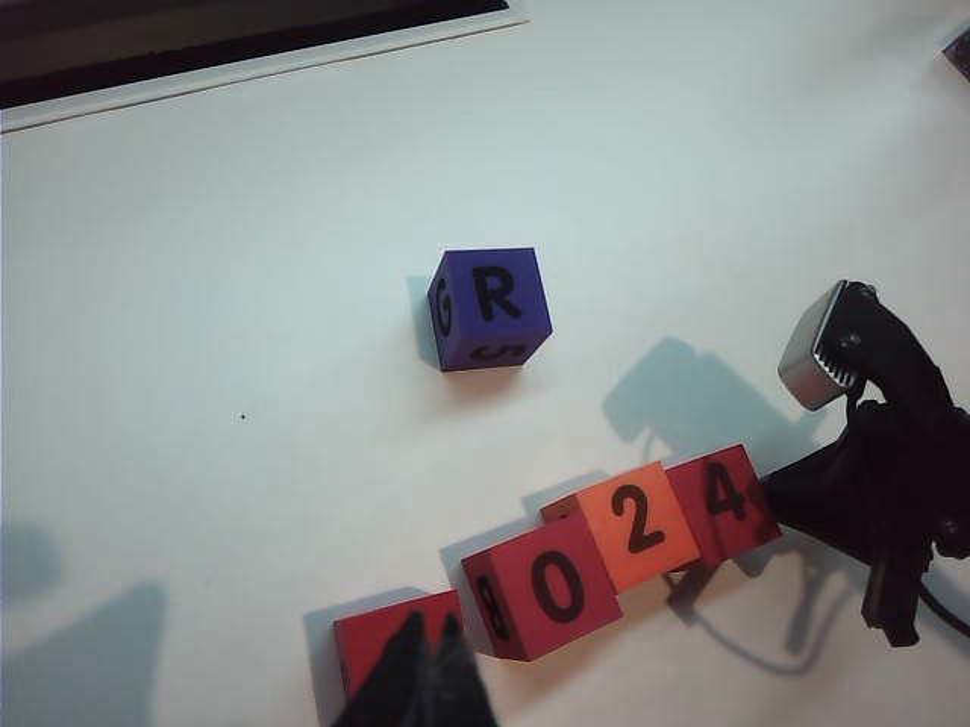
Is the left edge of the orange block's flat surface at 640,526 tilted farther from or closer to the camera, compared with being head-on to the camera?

closer to the camera

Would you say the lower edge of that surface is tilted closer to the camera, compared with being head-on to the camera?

yes

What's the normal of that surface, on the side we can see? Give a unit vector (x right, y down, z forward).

[0.27, -0.34, -0.90]

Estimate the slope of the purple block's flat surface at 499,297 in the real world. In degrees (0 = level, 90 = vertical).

1°

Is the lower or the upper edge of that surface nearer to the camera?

the lower edge

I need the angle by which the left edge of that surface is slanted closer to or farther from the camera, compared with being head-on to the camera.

18° closer to the camera

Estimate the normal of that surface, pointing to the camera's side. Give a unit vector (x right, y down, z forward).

[0.26, -0.33, -0.91]

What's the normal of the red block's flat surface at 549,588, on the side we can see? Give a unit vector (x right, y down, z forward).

[0.27, -0.34, -0.90]

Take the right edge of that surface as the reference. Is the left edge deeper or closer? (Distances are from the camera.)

closer

